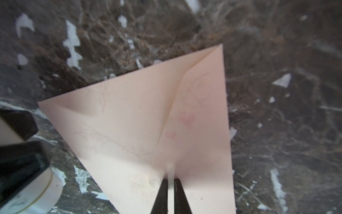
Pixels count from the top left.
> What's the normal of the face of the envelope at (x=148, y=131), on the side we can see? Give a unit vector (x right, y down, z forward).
[-0.10, 0.44, -0.89]
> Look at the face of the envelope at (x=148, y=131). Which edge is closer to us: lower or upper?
The upper edge
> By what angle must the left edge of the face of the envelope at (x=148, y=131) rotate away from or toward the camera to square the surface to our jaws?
Turn it toward the camera by 7 deg
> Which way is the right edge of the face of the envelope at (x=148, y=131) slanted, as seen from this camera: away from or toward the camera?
Toward the camera
